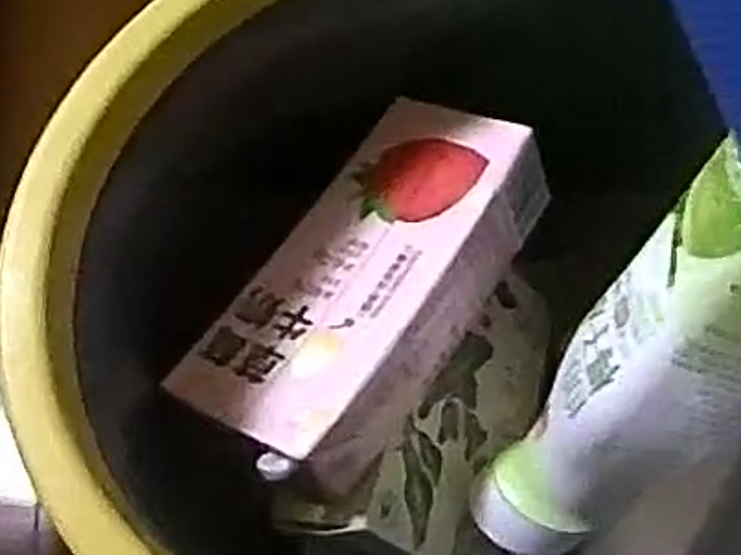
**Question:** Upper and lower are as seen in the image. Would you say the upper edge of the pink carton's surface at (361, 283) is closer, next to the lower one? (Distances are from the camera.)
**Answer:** no

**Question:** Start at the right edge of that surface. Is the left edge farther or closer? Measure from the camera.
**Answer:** farther

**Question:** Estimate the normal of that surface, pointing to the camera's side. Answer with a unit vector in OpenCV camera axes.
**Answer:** x=-0.15, y=-0.44, z=-0.88

